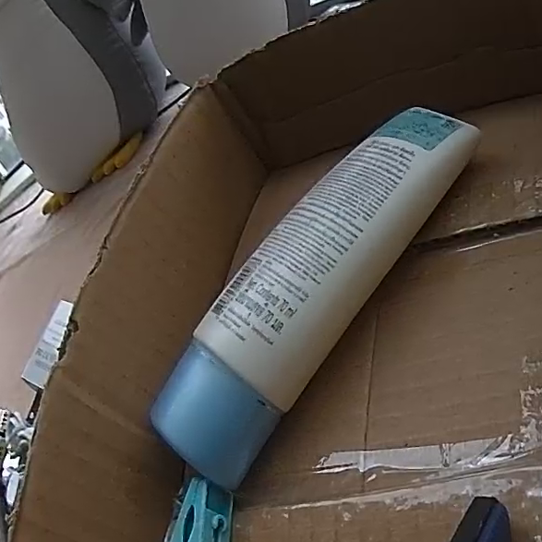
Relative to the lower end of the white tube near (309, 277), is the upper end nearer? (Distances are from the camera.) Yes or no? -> no
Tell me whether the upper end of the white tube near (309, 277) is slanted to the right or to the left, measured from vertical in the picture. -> right
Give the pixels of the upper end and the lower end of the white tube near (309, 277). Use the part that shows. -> (460, 114) and (183, 459)
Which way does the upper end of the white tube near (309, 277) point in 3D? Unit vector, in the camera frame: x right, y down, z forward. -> (0.65, -0.75, 0.14)
